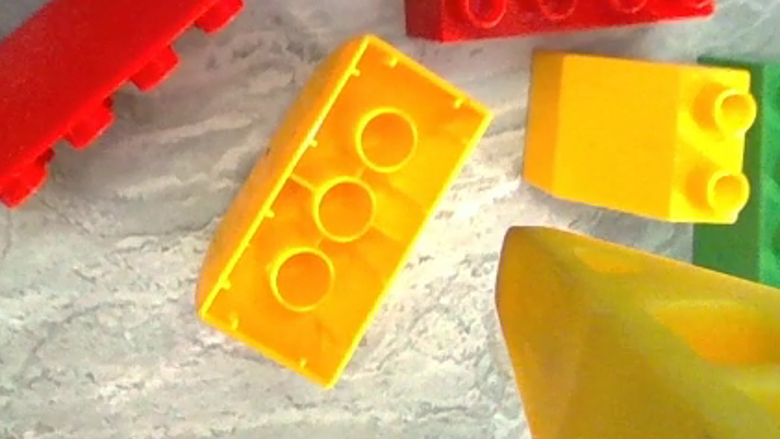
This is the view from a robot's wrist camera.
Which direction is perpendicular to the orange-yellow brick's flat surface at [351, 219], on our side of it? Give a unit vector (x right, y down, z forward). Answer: (0.31, 0.22, -0.92)
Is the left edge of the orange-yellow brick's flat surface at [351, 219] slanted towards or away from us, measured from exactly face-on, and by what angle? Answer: towards us by 16°
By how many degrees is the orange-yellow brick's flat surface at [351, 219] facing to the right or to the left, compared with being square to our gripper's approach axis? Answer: to the right by 8°
